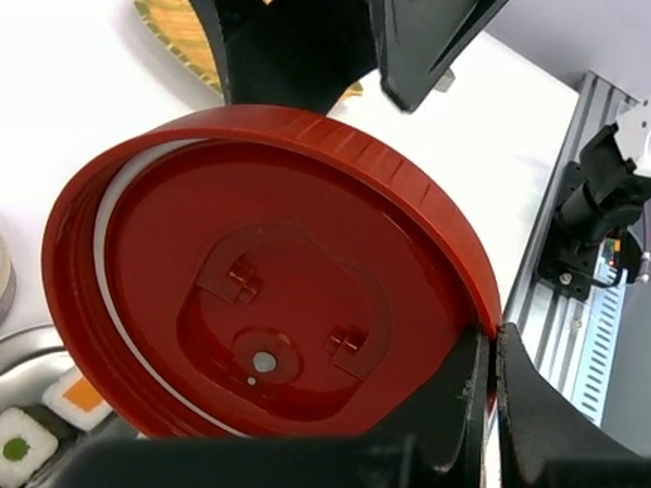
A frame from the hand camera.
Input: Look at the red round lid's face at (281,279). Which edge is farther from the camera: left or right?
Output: Left
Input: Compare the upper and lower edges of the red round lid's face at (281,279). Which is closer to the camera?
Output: Upper
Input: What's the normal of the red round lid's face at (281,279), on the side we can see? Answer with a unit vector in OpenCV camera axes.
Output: (-0.30, 0.53, -0.80)
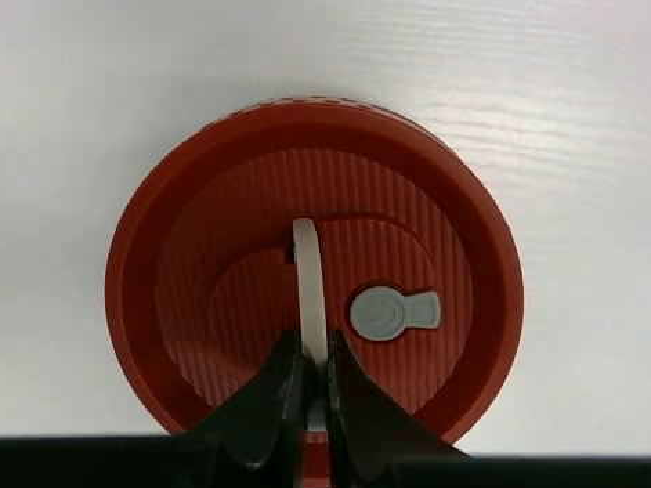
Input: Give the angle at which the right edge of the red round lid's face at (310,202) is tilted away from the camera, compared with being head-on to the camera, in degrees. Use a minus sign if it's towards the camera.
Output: -4
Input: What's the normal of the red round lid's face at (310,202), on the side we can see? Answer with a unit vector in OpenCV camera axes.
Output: (-0.05, 0.16, -0.99)
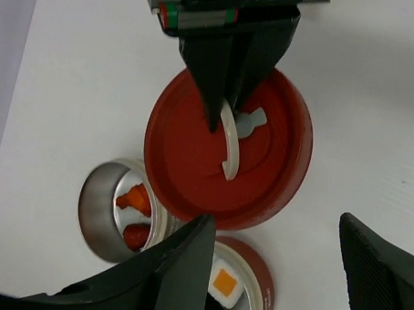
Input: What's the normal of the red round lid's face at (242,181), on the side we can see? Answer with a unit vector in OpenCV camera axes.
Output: (-0.45, -0.14, -0.88)
